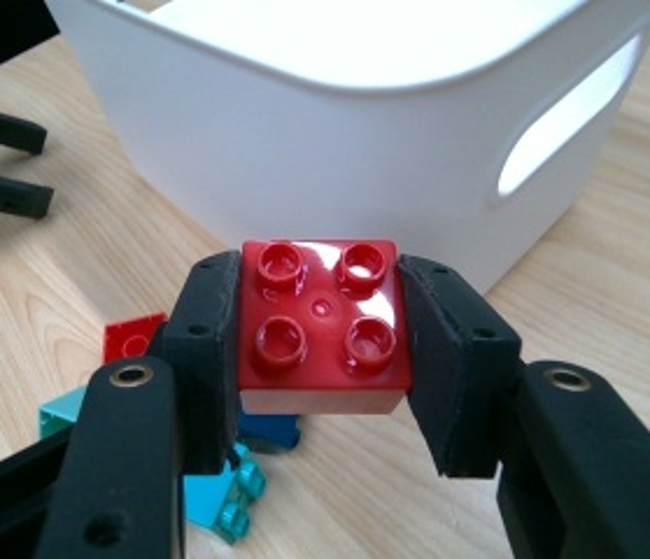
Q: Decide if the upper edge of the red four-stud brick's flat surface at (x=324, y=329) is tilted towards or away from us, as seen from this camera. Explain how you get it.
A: Normal (right, down, forward): [0.07, -0.48, -0.87]
Result: away from us
